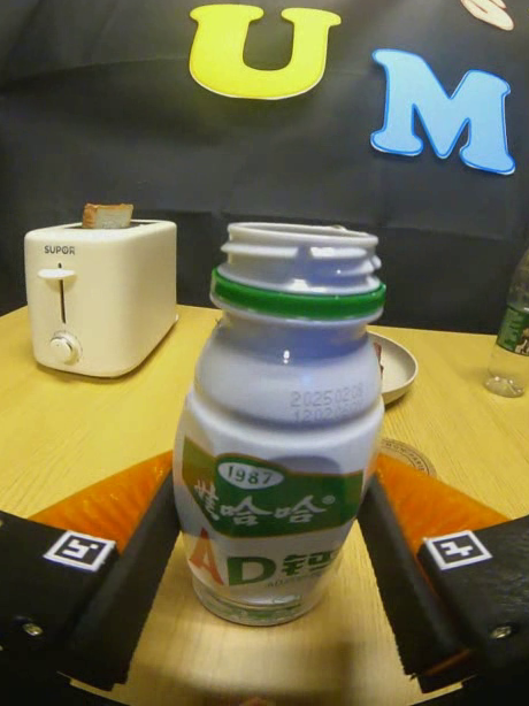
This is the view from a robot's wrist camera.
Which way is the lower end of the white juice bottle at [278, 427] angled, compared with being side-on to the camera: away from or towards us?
away from us
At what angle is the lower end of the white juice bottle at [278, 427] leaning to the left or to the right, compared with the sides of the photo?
to the left by 10 degrees
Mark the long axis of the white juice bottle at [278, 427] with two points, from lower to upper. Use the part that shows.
[240, 623] and [311, 224]
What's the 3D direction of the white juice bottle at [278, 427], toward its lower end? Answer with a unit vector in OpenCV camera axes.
x=-0.13, y=0.96, z=0.24
